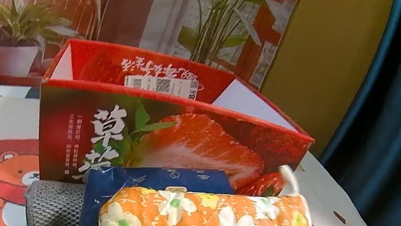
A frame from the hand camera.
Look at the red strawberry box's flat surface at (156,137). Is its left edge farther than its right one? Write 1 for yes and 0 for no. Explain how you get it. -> Normal (right, down, forward): [0.33, 0.42, -0.84]
Result: 0
